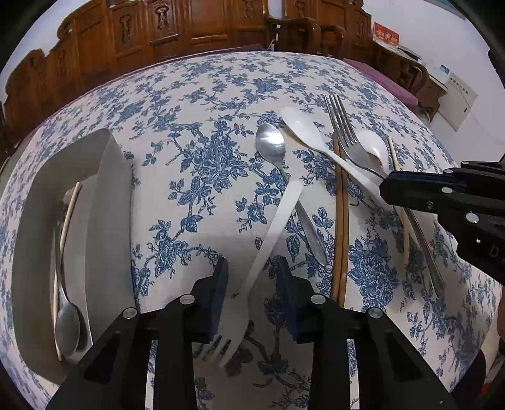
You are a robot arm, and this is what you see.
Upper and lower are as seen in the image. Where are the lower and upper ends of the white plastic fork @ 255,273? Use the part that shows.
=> 210,363 and 296,180
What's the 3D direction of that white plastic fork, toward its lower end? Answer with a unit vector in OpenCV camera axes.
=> [-0.41, 0.77, -0.49]
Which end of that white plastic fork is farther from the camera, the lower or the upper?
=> upper
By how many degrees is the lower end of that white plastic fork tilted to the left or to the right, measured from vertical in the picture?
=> 25° left
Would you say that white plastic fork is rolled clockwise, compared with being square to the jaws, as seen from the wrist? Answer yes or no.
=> yes
